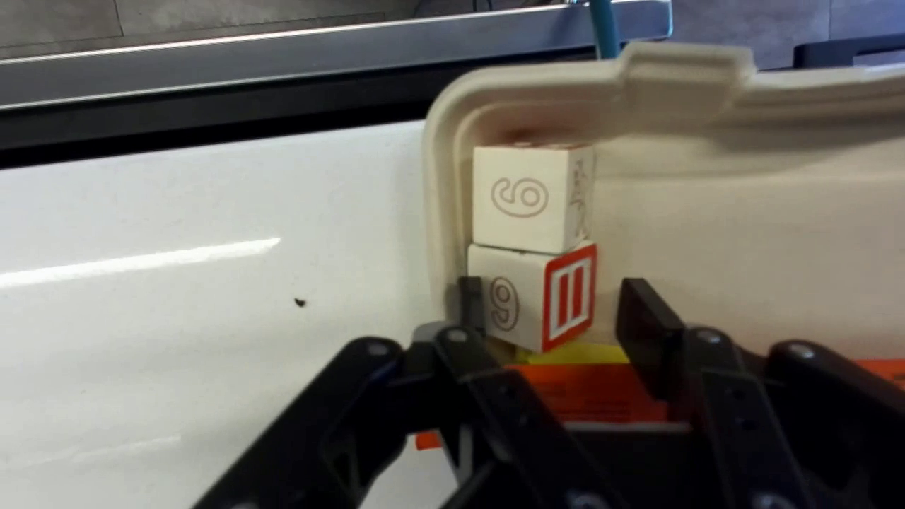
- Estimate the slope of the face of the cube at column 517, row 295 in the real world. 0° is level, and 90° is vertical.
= 39°
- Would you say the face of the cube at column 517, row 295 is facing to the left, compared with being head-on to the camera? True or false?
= true
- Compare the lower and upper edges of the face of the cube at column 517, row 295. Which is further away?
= lower
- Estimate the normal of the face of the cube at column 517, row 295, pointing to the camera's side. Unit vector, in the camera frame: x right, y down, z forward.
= x=-0.53, y=0.24, z=-0.81
